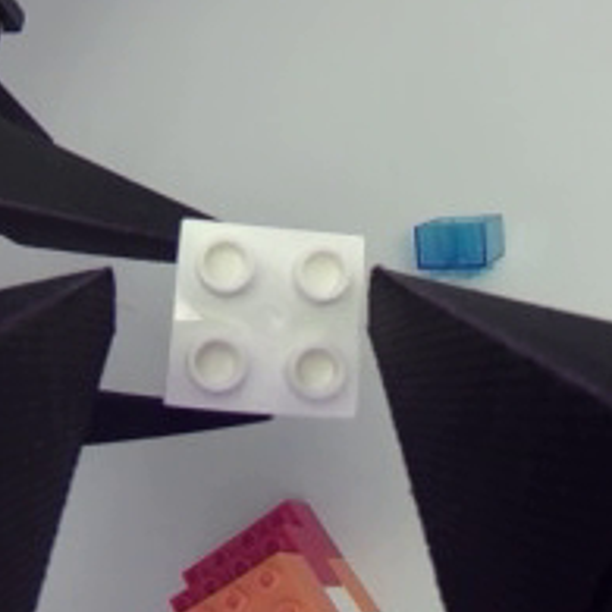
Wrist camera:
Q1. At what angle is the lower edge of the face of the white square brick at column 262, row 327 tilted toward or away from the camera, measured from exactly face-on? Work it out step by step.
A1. Normal (right, down, forward): (0.04, 0.06, -1.00)
Result: Away by 5°

